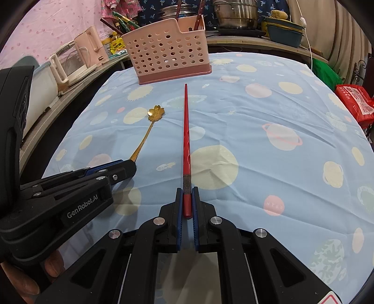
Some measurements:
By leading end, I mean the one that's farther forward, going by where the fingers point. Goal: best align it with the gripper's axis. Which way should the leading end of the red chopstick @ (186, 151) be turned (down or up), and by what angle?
Turn it 37 degrees down
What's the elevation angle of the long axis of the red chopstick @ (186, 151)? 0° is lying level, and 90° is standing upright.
1 degree
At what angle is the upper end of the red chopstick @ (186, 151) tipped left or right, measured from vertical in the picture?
1 degree left
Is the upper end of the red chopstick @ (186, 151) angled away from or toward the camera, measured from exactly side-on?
Away from the camera
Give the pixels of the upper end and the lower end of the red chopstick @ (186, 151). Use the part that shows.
(185, 83) and (187, 219)
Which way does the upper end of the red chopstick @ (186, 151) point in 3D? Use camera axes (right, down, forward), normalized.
[-0.01, -0.76, 0.65]
